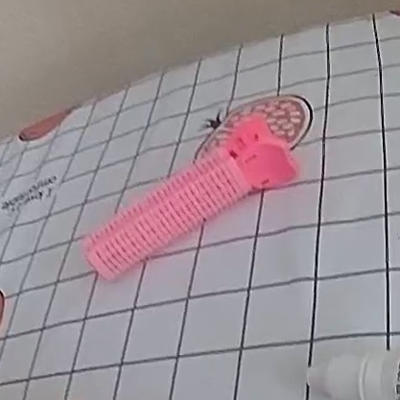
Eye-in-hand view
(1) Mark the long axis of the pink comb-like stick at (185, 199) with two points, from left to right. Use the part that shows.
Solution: (92, 266) and (282, 138)
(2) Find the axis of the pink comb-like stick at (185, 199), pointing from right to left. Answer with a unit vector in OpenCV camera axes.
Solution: (-0.82, 0.56, 0.04)
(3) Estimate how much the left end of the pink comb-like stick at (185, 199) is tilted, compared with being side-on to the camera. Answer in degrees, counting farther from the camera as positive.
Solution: 3
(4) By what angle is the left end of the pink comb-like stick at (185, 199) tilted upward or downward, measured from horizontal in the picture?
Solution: 34° down
